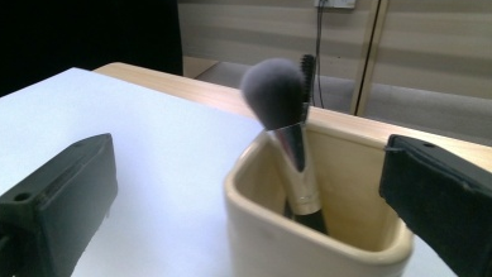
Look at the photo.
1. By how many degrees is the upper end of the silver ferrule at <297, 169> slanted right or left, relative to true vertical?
Left by 18°.
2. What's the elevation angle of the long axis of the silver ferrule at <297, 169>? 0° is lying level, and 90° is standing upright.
68°.
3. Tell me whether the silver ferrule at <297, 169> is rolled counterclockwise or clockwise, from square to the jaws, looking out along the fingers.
Counterclockwise.
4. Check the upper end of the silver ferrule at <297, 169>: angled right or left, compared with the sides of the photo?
Left.
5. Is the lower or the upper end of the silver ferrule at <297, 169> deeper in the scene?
Lower.
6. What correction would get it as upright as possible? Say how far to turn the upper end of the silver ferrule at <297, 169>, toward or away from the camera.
Turn it toward the camera by 14°.
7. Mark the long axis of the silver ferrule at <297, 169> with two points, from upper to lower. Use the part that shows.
<286, 126> and <308, 214>
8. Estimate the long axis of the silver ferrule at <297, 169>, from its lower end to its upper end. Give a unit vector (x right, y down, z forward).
(-0.27, -0.91, -0.32)
